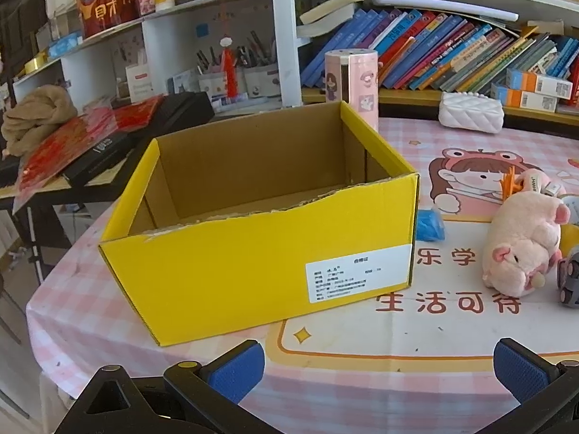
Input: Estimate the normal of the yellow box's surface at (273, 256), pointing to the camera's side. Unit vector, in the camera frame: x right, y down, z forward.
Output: x=0.15, y=0.54, z=-0.83
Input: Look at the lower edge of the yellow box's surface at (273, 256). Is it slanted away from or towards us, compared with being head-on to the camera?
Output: away
